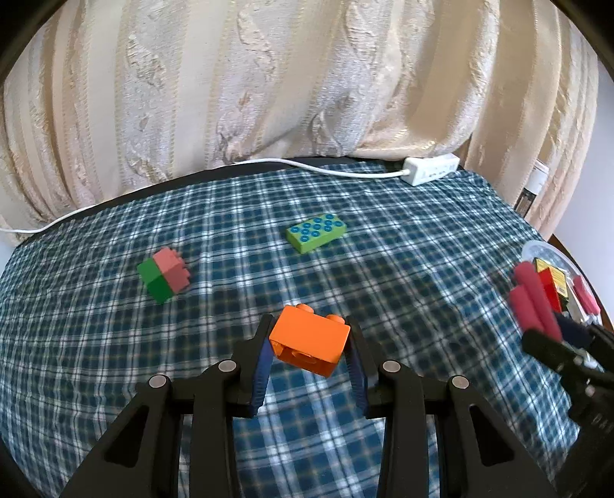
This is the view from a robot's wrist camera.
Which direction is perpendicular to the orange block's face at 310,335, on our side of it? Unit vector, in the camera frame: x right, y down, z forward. [0.09, -0.65, -0.75]
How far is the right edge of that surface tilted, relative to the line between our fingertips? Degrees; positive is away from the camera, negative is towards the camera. 5
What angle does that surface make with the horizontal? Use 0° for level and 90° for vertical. 6°
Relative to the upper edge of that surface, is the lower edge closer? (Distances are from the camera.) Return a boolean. True
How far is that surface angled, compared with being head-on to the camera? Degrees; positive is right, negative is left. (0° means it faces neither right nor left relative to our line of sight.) 7
